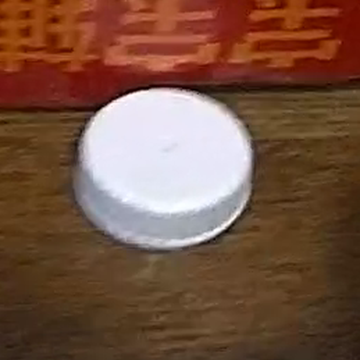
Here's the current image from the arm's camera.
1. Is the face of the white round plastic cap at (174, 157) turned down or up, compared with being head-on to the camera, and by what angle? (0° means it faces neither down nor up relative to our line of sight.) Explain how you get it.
Normal (right, down, forward): x=0.12, y=-0.59, z=-0.80
Result: up by 38 deg
